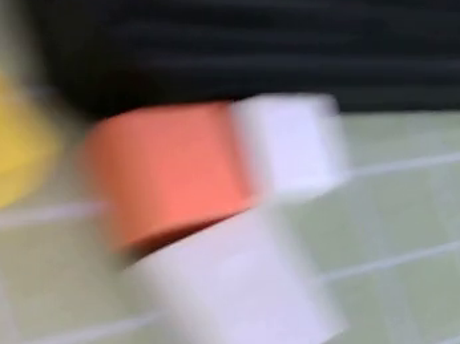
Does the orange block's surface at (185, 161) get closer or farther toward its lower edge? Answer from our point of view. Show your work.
Normal (right, down, forward): [0.44, -0.27, -0.86]
Result: Closer.
